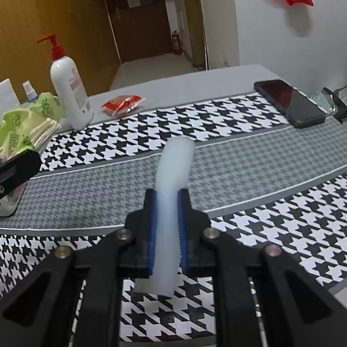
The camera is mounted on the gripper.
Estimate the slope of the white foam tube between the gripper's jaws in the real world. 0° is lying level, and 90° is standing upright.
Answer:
15 degrees
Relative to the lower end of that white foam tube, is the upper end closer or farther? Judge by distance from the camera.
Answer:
Farther
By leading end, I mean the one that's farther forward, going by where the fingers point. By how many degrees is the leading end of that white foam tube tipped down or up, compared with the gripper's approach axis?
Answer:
Up by 39 degrees
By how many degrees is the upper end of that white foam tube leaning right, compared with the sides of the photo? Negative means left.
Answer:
5
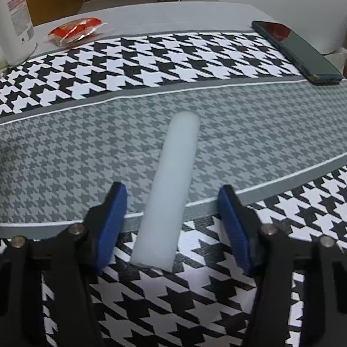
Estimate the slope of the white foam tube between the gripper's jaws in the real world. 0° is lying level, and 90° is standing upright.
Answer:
1 degree
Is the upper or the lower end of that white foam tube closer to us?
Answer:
The lower end
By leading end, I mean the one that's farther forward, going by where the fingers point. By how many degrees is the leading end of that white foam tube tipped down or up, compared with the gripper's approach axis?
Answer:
Up by 38 degrees
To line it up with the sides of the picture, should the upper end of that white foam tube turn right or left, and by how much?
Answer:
Turn it left by 13 degrees
